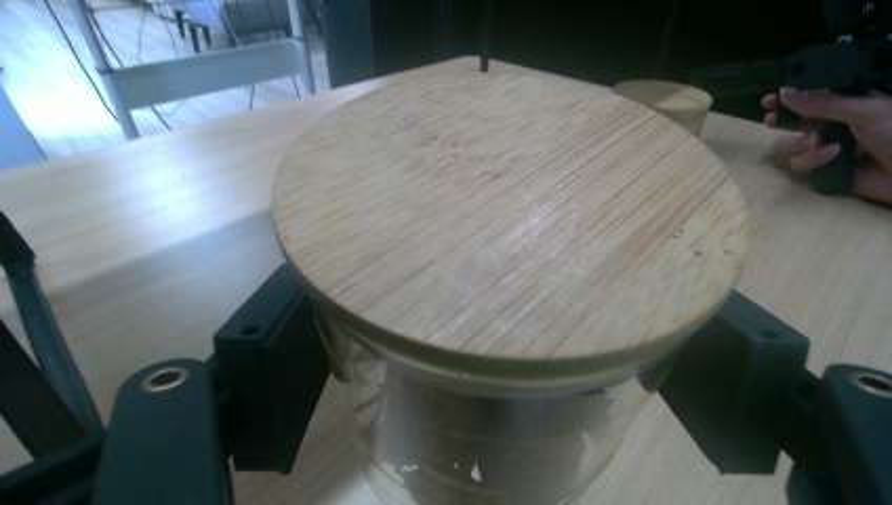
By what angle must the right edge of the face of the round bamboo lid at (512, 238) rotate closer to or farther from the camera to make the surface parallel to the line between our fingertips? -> Turn it closer to the camera by 1 degree.
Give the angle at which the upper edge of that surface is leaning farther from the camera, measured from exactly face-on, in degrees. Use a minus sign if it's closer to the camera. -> 47
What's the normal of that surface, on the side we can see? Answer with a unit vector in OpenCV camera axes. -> [0.01, -0.70, -0.71]
